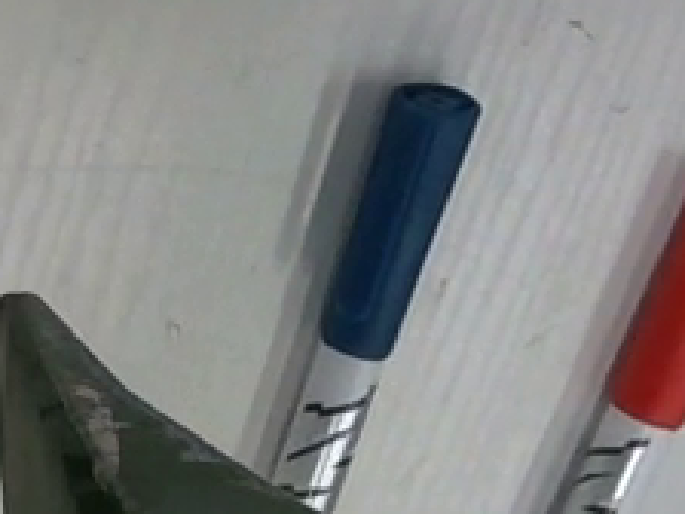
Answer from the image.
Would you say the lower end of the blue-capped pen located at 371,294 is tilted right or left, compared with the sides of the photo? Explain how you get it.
Ends: lower 299,501; upper 442,84
Result: left
